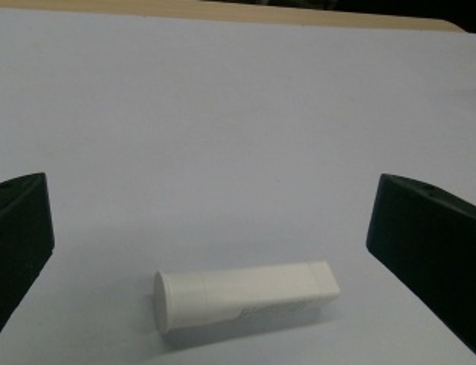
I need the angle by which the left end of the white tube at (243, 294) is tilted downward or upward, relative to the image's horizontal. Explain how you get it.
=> Ends: left (154, 306); right (336, 281)
Result: downward by 8 degrees
